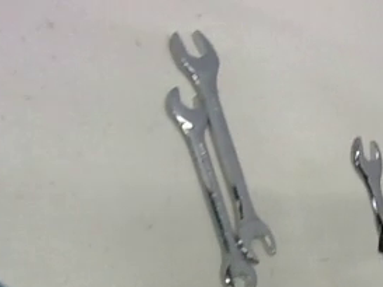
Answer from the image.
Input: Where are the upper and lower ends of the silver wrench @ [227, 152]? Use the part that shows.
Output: [189, 30] and [260, 258]
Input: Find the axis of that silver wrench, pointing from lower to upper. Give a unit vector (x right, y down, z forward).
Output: [-0.25, -0.90, 0.36]
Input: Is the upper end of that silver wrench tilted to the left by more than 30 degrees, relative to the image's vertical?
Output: no
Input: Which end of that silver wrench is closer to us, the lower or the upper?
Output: lower
